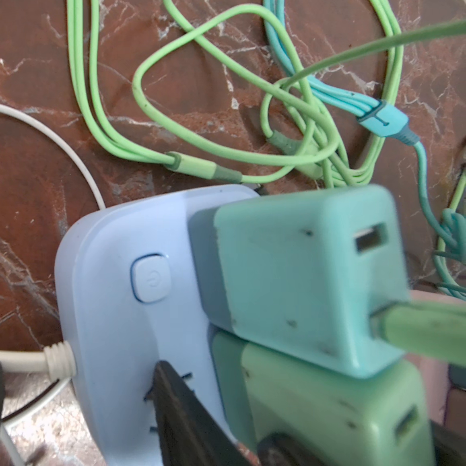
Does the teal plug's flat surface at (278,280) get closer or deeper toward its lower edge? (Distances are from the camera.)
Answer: deeper
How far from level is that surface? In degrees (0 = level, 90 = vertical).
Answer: 84°
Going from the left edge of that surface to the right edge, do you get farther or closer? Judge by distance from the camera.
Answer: closer
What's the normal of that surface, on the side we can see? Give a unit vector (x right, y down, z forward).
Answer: [-0.57, 0.25, -0.78]
